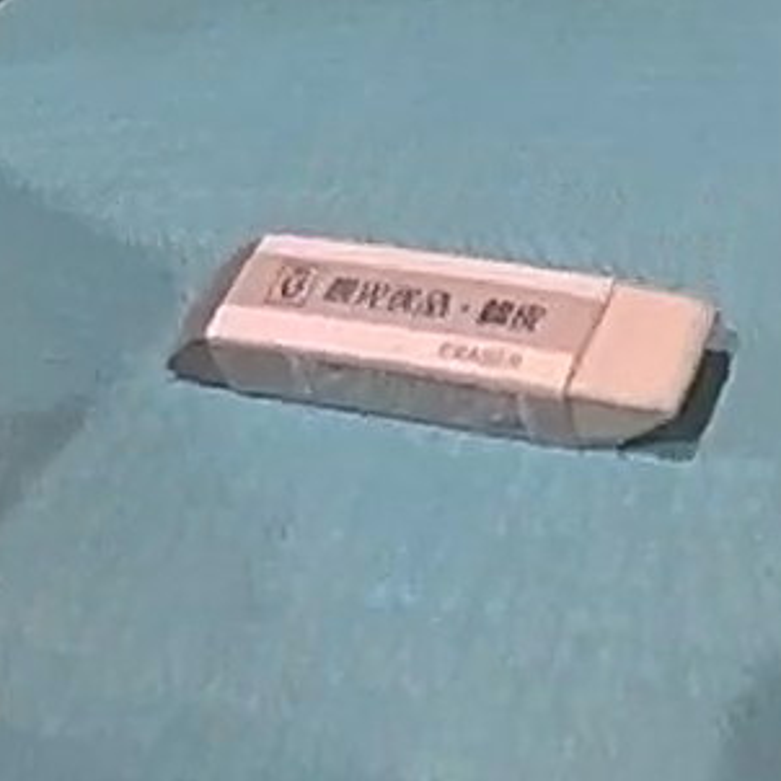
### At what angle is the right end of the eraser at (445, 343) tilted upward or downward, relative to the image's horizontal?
9° down.

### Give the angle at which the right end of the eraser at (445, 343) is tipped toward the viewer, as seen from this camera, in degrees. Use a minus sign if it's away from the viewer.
26

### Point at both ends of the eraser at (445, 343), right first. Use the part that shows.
(707, 390) and (183, 305)

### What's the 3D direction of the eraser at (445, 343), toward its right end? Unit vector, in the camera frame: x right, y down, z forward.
(0.88, 0.17, -0.45)

